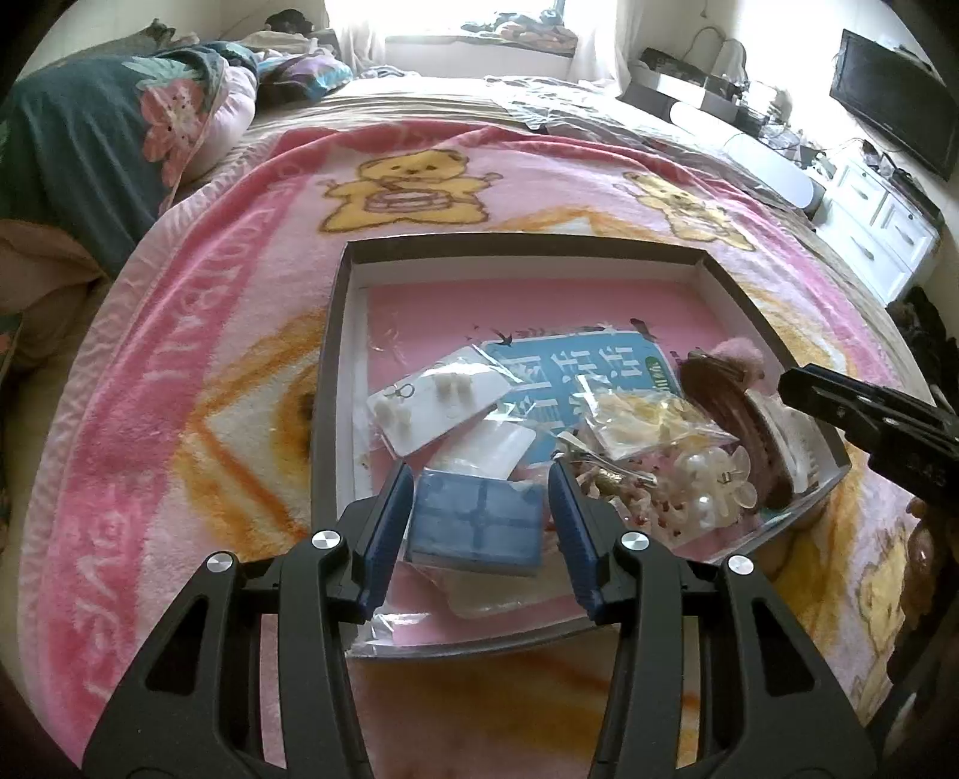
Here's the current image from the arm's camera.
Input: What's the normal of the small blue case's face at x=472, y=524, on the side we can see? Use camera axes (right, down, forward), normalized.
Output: x=0.10, y=-0.56, z=-0.82
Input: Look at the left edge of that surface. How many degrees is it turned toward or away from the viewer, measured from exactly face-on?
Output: Toward the viewer by 5°.
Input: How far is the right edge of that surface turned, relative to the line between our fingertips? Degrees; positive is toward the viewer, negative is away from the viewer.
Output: -5
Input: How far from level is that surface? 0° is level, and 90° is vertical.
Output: 2°.
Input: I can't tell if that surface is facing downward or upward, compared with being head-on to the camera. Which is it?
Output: Upward.
